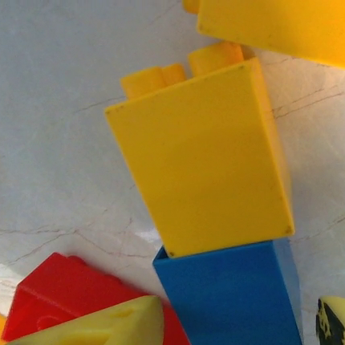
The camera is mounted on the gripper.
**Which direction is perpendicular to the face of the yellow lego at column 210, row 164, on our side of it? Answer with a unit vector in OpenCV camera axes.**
x=-0.28, y=0.36, z=-0.89

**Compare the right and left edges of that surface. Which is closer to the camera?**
Right.

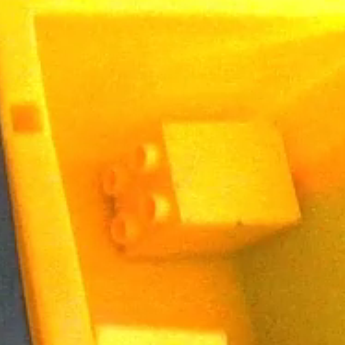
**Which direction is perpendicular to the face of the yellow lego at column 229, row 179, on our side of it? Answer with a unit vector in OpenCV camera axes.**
x=0.51, y=-0.35, z=-0.79

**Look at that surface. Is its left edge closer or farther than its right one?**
Closer.

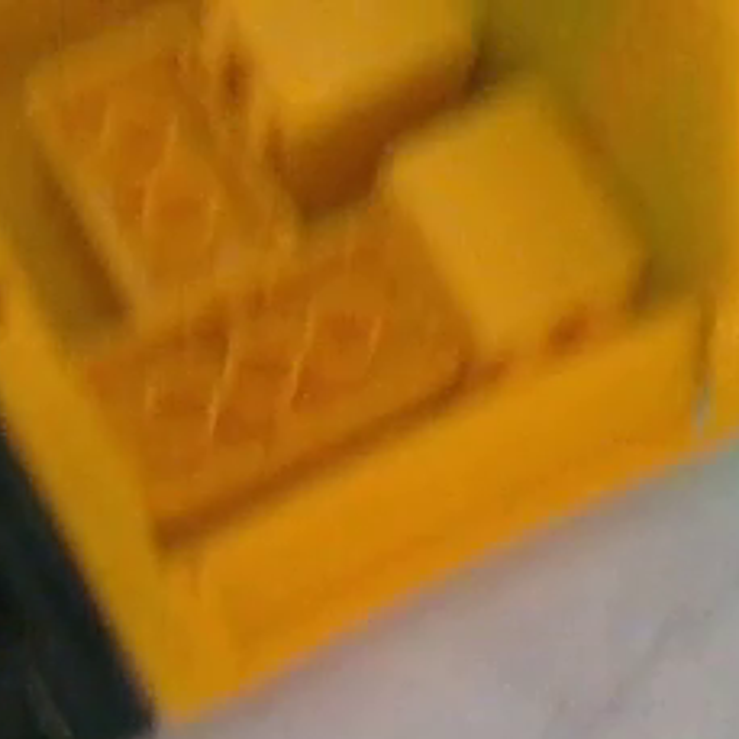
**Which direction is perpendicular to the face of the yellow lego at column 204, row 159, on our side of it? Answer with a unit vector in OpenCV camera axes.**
x=0.06, y=-0.37, z=-0.93

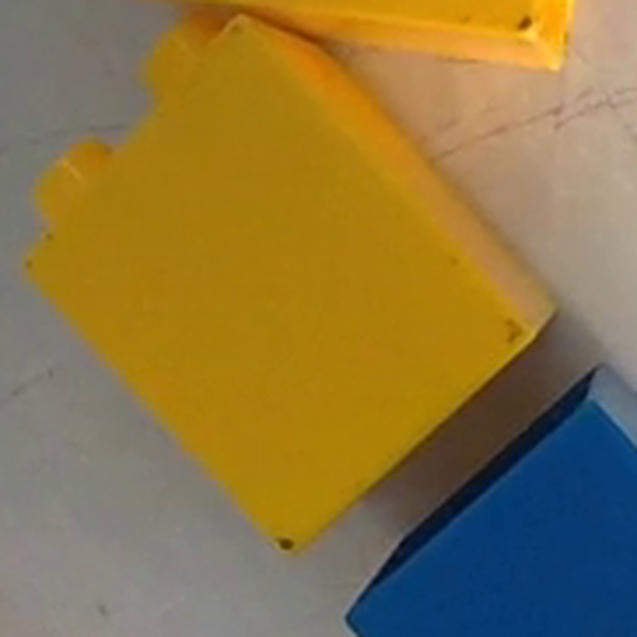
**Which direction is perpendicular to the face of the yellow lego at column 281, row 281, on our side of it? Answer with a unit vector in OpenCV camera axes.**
x=-0.23, y=0.07, z=-0.97

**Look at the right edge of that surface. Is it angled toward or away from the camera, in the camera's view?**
Toward.

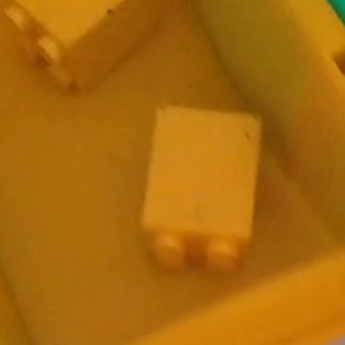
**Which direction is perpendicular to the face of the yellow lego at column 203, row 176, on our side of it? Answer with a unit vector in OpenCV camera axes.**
x=-0.06, y=-0.34, z=-0.94

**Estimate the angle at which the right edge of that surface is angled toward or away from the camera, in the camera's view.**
Toward by 1°.

